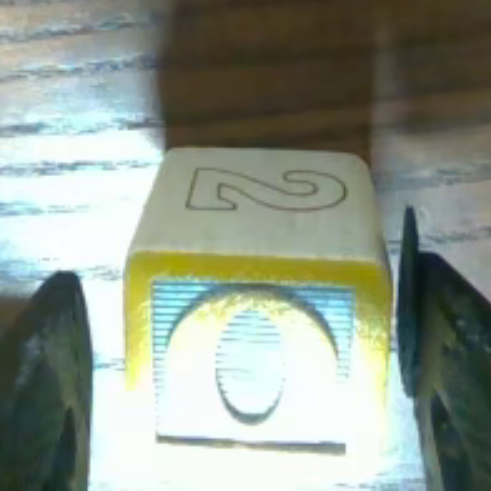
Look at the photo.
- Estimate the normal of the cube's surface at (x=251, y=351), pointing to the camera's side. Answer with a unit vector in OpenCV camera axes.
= (-0.08, 0.37, -0.93)
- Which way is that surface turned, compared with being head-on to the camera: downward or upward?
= Down.
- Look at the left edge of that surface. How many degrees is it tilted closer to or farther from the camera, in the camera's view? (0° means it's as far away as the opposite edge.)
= Farther by 5 degrees.
